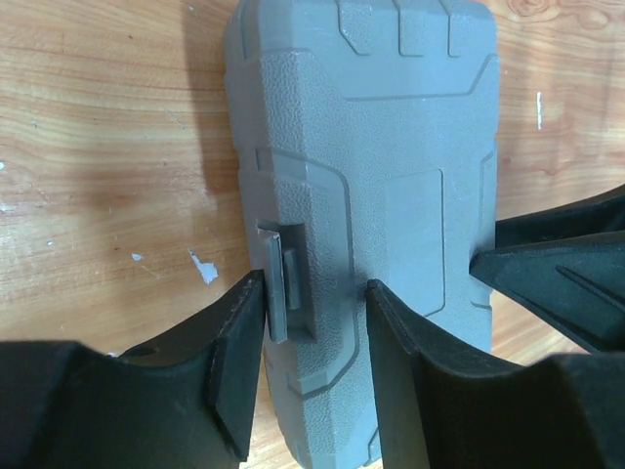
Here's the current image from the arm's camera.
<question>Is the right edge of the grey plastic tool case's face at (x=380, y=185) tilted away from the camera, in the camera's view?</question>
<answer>Yes.</answer>
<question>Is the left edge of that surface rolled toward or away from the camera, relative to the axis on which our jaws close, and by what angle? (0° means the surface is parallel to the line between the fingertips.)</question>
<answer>Toward by 32 degrees.</answer>
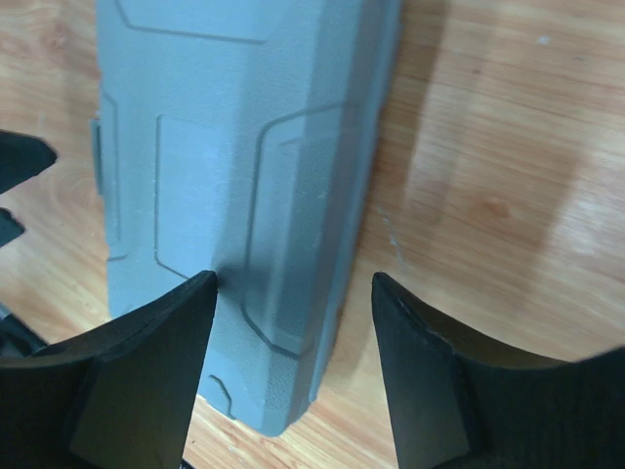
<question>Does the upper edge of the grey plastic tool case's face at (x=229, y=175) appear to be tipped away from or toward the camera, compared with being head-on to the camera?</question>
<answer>Toward.</answer>
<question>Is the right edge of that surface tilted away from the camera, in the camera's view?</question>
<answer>No.</answer>
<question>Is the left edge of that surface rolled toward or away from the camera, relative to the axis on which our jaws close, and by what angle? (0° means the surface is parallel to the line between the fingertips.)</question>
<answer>Away by 27 degrees.</answer>
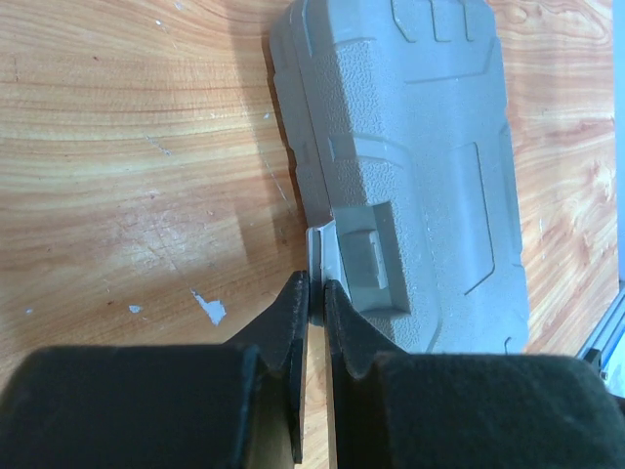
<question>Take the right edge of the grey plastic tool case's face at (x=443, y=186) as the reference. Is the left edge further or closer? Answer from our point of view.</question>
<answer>Closer.</answer>
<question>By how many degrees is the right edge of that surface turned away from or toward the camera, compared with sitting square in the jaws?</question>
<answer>Away by 39 degrees.</answer>
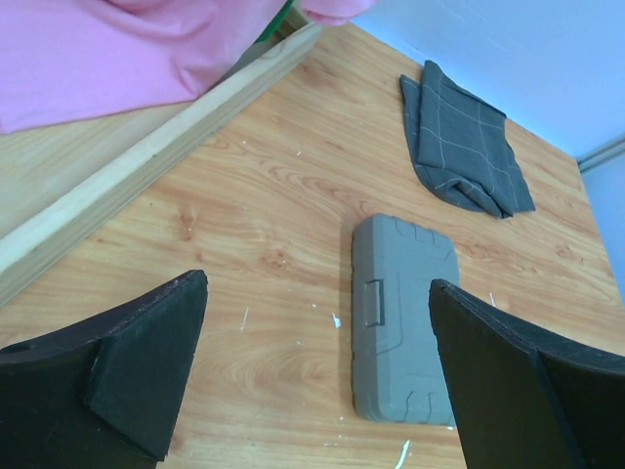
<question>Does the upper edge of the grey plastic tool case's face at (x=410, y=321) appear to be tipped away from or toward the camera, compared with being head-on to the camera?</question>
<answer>Away.</answer>
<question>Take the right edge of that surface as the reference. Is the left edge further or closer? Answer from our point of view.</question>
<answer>Closer.</answer>
